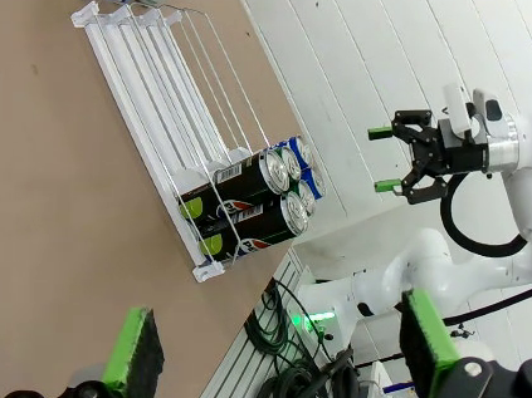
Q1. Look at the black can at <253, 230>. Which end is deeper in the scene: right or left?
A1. Left.

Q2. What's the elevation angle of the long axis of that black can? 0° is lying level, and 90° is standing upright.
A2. 88 degrees.

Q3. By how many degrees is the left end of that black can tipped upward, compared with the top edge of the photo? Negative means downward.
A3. -21

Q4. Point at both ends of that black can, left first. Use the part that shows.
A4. <200, 250> and <305, 210>

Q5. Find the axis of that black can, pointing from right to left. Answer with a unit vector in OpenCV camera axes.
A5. x=-0.86, y=0.35, z=0.38

